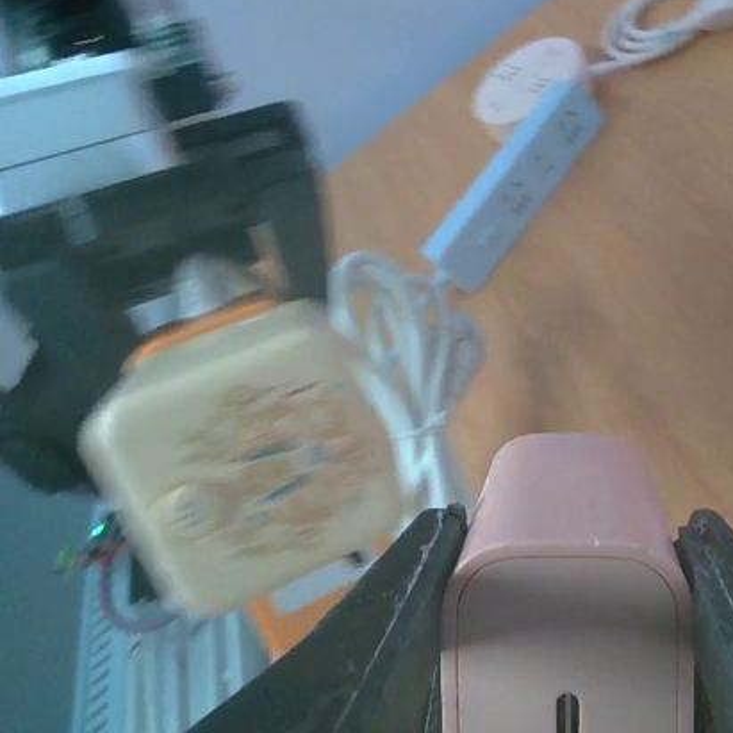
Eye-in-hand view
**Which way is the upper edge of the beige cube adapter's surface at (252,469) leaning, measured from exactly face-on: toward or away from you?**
Toward

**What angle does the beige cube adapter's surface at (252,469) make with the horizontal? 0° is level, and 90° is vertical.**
67 degrees

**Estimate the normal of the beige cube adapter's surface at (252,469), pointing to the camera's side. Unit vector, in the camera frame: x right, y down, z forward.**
[0.14, 0.21, -0.97]

